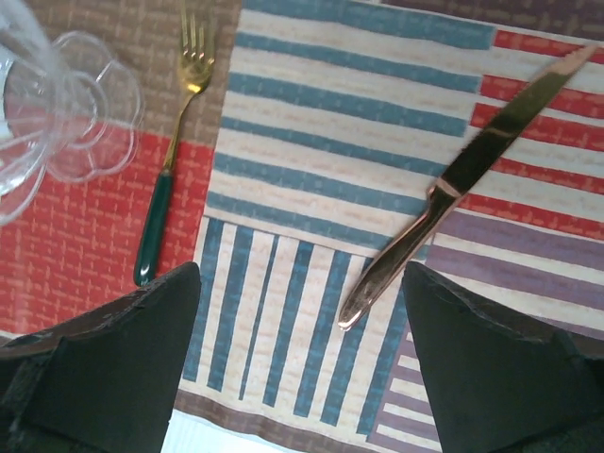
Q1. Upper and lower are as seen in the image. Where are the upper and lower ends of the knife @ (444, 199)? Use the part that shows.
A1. (583, 38) and (336, 323)

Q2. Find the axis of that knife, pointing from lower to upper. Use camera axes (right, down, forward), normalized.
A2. [0.60, -0.77, -0.23]

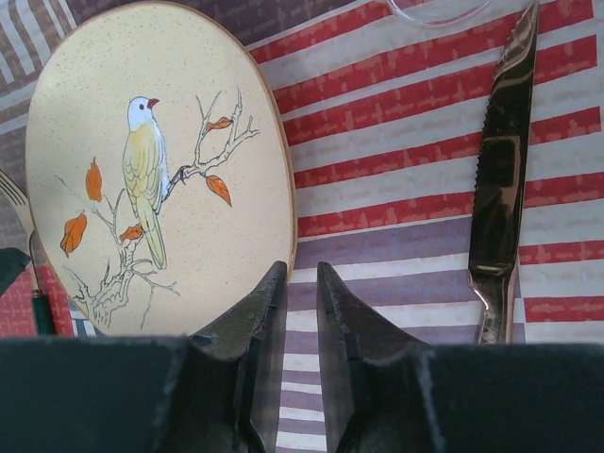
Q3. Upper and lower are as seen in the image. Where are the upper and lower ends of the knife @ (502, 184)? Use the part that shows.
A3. (520, 3) and (485, 344)

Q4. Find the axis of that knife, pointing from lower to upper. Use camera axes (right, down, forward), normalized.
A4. [0.00, -0.98, -0.19]

